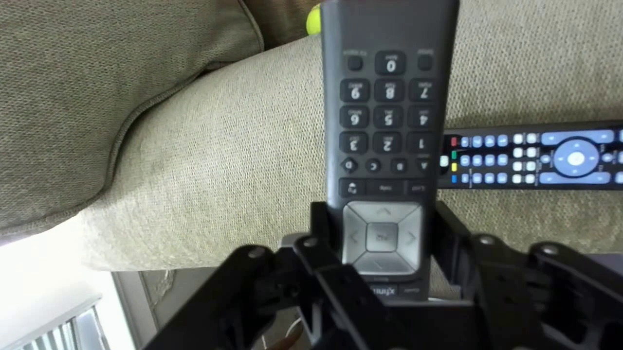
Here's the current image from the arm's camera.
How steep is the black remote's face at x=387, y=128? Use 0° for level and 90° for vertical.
19 deg
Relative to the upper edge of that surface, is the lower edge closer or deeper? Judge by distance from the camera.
deeper
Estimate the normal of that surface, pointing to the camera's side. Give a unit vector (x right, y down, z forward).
(-0.10, 0.31, -0.95)
